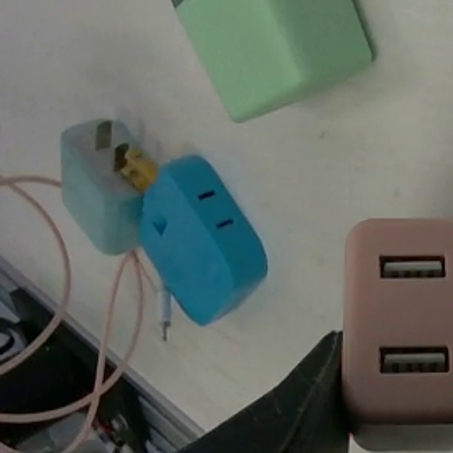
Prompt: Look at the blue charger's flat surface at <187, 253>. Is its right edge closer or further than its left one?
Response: closer

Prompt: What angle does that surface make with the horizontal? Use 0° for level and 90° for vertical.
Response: 2 deg

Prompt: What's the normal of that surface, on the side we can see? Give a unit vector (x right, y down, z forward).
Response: [-0.81, 0.36, -0.46]

